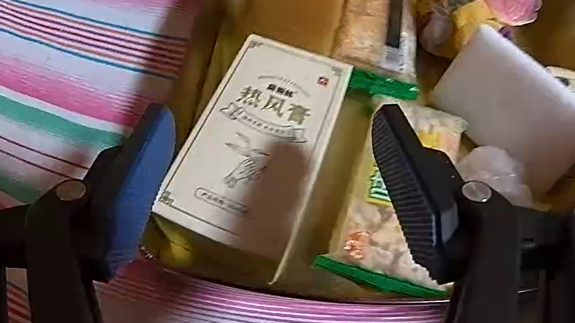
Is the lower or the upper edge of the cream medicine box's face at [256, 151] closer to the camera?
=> Lower
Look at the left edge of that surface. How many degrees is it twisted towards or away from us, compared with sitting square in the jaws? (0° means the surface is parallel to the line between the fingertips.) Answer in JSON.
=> {"direction": "towards", "degrees": 5}
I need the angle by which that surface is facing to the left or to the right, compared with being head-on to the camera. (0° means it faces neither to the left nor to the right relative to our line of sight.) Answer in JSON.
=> {"direction": "right", "degrees": 4}
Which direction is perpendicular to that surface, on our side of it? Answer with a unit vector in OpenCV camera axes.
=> [0.13, -0.41, -0.90]
